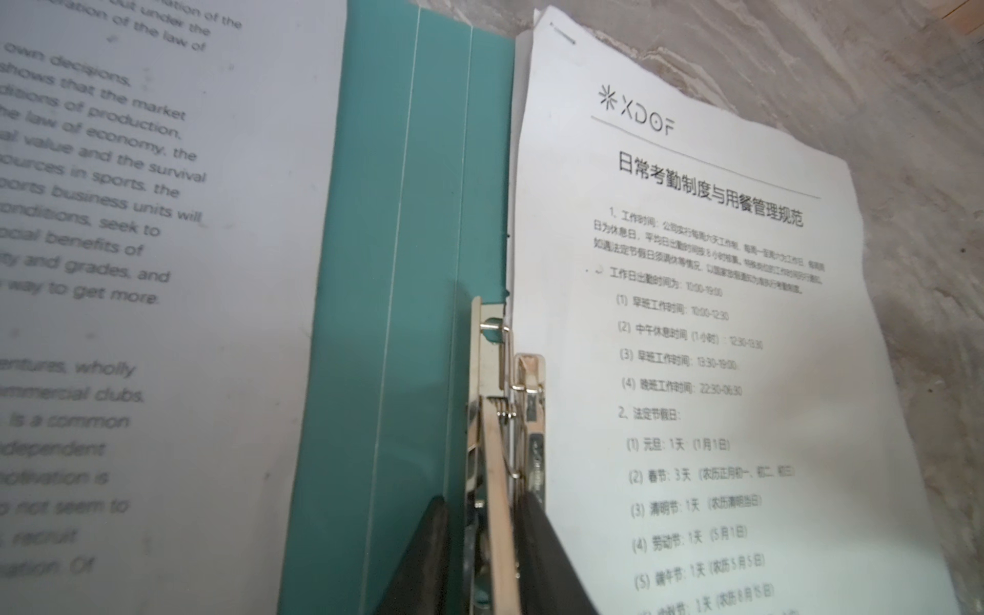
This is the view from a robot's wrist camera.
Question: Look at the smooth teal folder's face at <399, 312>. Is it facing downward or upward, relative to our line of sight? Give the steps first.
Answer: Normal (right, down, forward): (0.35, -0.23, -0.91)
Result: Up.

